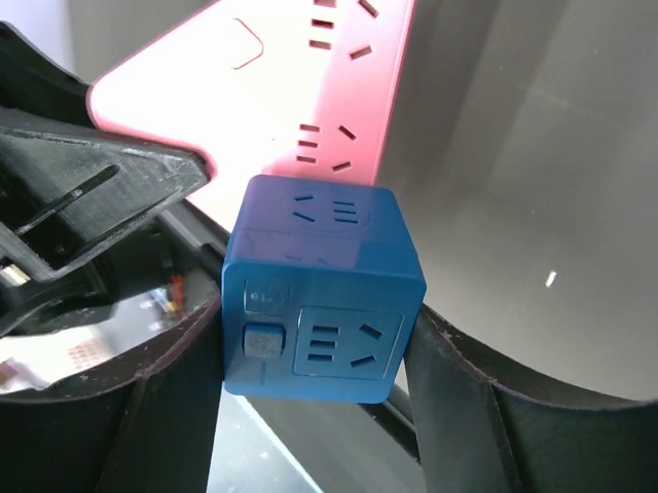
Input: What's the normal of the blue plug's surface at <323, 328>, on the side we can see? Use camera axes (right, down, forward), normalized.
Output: [0.03, 0.43, -0.90]
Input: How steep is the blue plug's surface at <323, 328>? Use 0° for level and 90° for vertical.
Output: 44 deg
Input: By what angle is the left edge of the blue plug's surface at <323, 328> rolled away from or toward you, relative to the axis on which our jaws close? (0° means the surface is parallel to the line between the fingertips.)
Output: toward me by 1 deg
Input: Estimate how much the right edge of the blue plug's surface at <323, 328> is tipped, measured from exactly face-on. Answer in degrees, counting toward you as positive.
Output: -2
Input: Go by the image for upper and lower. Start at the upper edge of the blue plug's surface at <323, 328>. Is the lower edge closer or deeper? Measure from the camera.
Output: deeper
